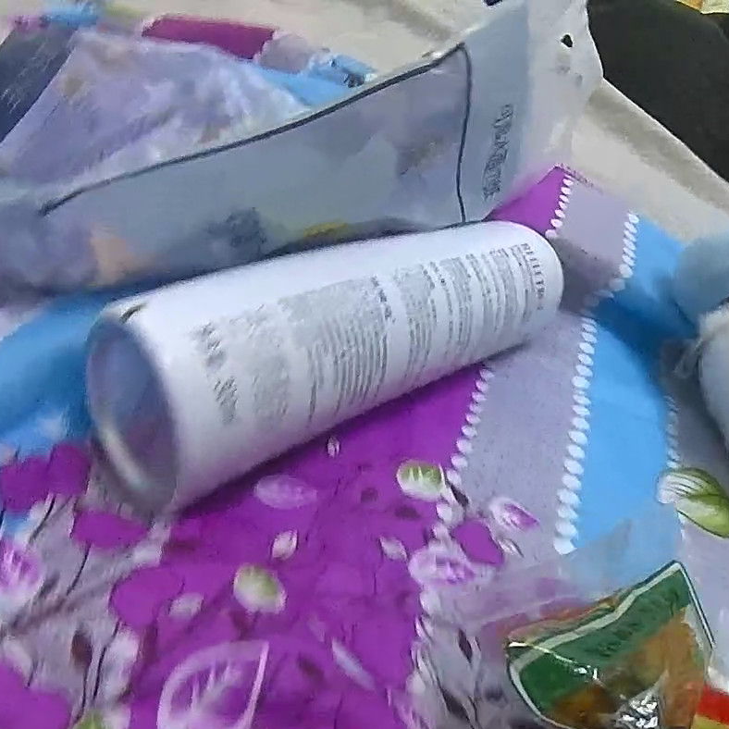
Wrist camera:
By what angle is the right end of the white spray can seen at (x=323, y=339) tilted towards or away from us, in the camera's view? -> 47° away from us
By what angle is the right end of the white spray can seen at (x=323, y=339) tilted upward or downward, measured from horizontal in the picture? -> 19° upward
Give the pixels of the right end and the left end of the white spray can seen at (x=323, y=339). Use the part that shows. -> (x=562, y=271) and (x=96, y=433)
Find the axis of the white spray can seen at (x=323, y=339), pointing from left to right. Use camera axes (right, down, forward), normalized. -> x=0.69, y=-0.25, z=0.68
